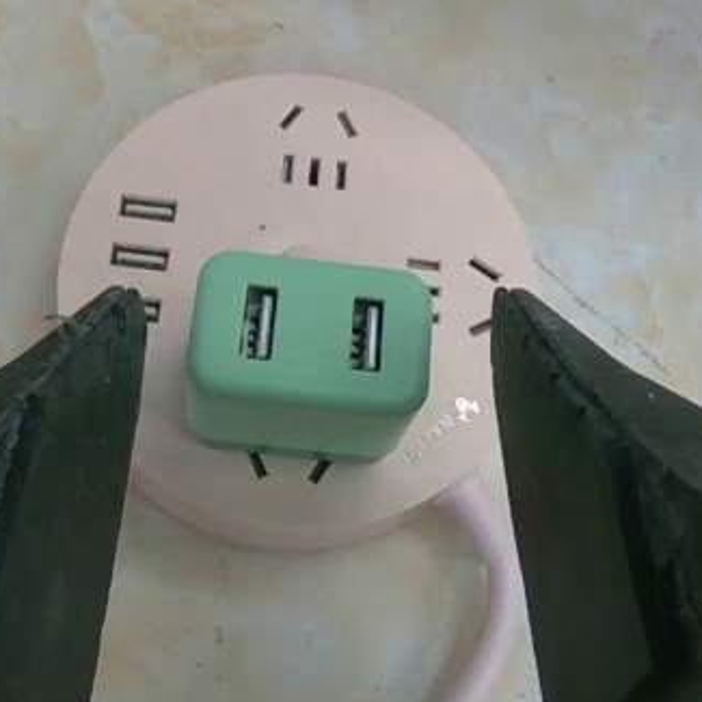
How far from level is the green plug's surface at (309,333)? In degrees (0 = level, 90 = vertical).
4 degrees
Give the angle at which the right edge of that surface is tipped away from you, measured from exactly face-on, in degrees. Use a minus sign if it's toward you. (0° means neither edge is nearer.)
5
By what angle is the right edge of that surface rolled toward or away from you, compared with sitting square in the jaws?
Away from me by 5 degrees
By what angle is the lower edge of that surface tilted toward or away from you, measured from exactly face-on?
Toward me by 15 degrees
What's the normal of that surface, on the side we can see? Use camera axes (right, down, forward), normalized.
x=0.12, y=-0.23, z=-0.96
